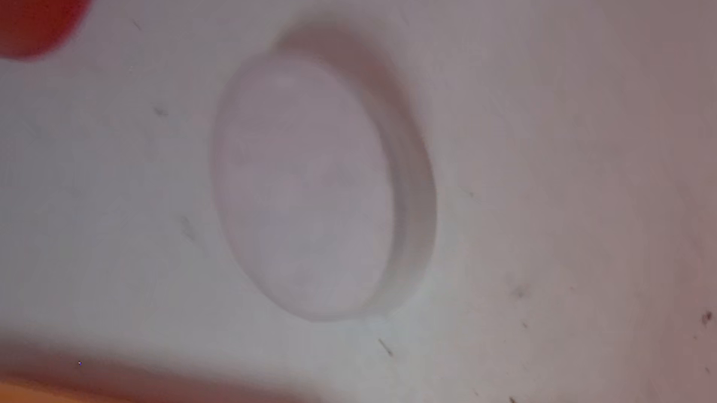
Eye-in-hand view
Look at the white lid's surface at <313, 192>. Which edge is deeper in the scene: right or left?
Left.
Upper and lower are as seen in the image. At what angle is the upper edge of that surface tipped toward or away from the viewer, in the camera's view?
7° away.
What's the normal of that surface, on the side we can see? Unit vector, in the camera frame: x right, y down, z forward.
x=-0.72, y=-0.08, z=-0.69
